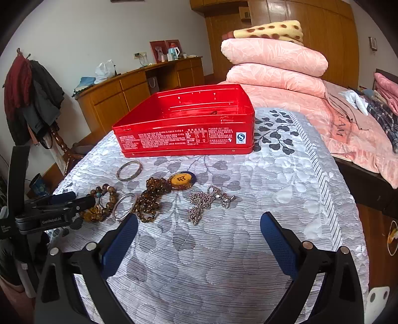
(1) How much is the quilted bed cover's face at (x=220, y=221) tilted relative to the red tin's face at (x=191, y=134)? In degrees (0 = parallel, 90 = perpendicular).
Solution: 89 degrees
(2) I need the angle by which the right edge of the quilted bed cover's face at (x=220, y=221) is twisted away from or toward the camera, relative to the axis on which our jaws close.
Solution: 9 degrees toward
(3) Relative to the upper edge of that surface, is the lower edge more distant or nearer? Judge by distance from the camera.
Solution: nearer
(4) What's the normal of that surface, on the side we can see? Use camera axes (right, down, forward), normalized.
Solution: (-0.14, -0.77, -0.63)
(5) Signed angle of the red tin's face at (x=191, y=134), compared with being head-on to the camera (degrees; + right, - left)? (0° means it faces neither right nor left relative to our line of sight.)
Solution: -12
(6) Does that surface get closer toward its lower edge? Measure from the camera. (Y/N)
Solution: N
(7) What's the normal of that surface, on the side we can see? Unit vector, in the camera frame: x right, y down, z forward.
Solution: (-0.14, 0.63, -0.76)
